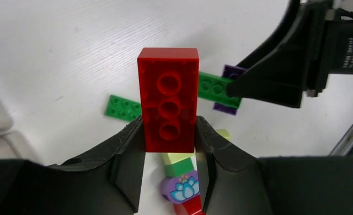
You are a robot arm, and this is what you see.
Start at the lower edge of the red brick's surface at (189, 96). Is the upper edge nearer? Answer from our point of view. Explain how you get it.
Normal (right, down, forward): (-0.04, 0.54, -0.84)
Result: yes

